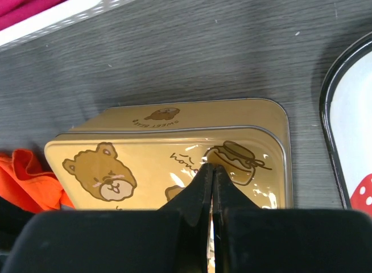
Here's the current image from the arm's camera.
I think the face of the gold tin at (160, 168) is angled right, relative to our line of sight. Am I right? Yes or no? no
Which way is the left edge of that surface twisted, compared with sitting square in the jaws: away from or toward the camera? away
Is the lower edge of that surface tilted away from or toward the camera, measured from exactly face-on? away
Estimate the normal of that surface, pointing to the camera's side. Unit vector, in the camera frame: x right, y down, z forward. (-0.37, 0.44, -0.82)
